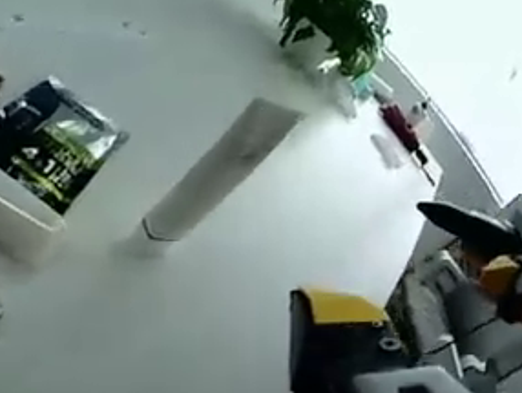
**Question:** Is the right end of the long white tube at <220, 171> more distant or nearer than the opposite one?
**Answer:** Nearer.

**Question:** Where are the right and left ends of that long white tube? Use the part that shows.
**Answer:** <289, 98> and <147, 239>

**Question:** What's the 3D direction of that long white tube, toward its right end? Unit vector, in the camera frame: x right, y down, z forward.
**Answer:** x=0.67, y=-0.57, z=-0.48

